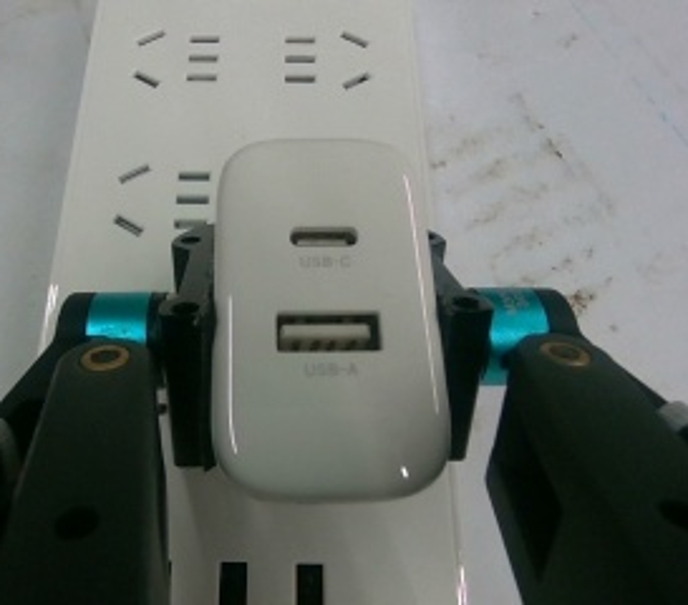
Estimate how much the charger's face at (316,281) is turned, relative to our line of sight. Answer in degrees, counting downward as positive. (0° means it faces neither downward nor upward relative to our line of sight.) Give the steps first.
Normal (right, down, forward): (0.12, -0.41, -0.90)
Result: -27
